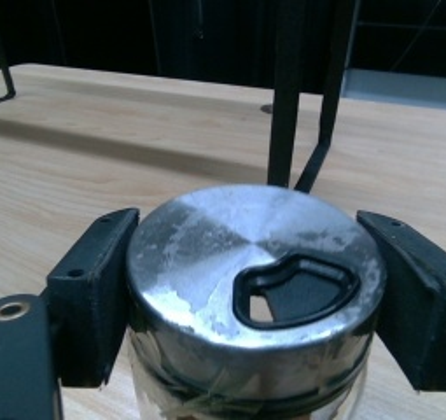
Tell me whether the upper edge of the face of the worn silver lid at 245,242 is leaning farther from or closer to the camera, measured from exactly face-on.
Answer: Farther.
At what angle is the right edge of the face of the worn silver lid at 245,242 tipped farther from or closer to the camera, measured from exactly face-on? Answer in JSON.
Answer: {"direction": "farther", "degrees": 4}
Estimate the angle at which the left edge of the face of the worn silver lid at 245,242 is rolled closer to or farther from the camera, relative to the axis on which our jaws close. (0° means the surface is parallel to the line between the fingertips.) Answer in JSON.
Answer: {"direction": "farther", "degrees": 1}
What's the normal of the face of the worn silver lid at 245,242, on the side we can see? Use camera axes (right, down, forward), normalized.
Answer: x=0.01, y=-0.82, z=-0.57
